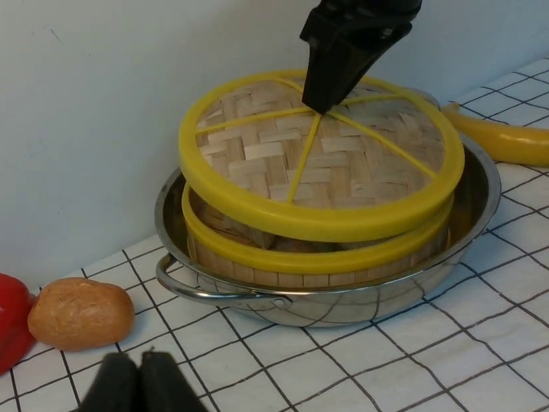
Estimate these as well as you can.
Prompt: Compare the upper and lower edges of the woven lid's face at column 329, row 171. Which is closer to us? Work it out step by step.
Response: Normal (right, down, forward): [0.08, -0.73, -0.68]
Result: Lower.

